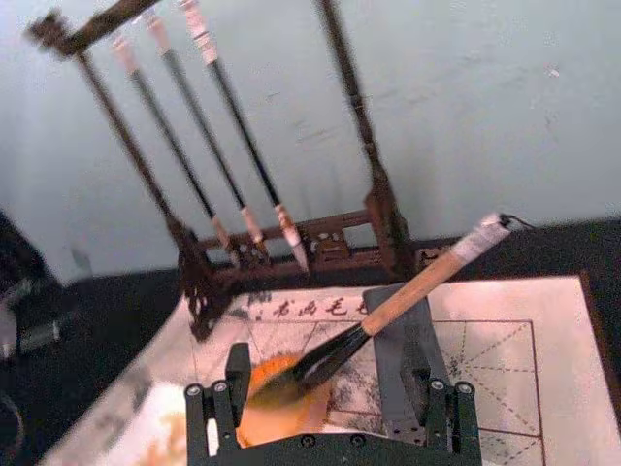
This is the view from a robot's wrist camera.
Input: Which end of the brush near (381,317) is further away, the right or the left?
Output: Left
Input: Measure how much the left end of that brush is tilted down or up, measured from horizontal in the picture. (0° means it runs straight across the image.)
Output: 38° down
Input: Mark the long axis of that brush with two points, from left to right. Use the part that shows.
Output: (254,415) and (509,217)
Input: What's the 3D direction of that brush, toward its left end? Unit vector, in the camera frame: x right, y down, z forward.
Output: (-0.62, 0.65, 0.44)
